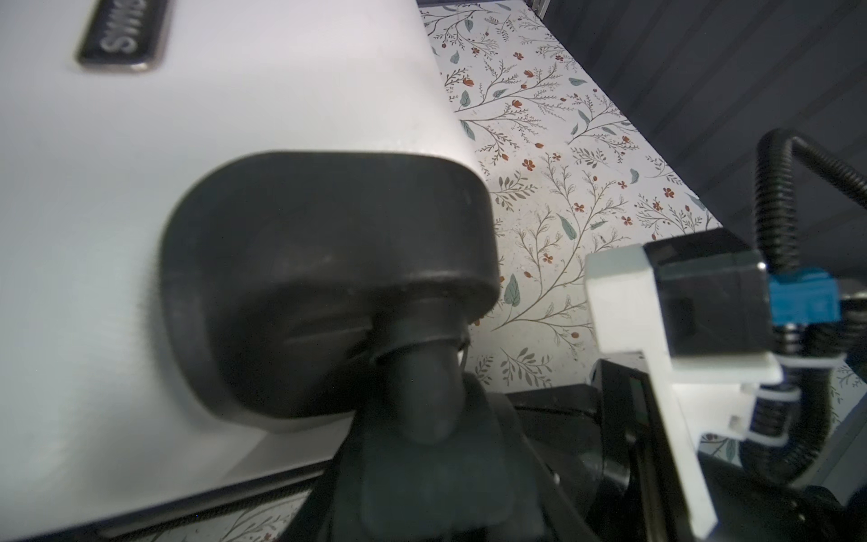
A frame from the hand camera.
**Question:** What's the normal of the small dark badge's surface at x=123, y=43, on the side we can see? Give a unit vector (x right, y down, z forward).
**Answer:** (0.13, -0.43, -0.89)

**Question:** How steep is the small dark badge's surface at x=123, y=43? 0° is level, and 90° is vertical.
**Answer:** 2 degrees

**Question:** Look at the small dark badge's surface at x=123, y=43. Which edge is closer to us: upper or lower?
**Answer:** Lower

